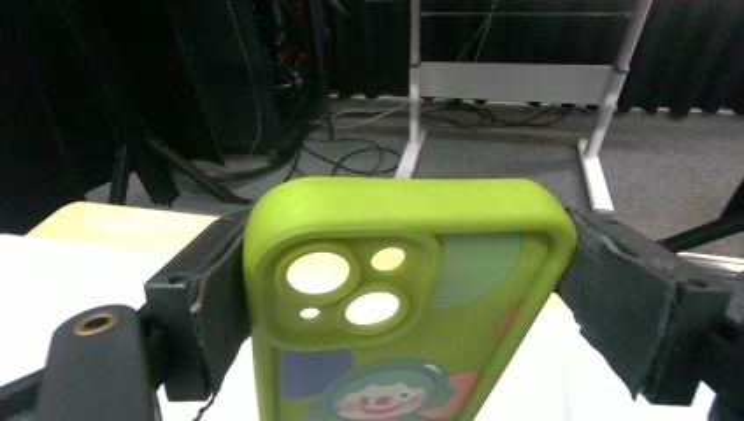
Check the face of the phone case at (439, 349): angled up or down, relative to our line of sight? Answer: down
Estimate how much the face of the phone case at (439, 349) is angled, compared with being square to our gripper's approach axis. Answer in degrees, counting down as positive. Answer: 18
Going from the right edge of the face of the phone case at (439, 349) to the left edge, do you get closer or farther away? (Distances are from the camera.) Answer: closer
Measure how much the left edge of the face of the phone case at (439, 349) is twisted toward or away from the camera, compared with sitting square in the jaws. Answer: toward the camera by 9 degrees
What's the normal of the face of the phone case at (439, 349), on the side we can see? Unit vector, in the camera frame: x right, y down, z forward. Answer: (0.16, 0.58, -0.80)
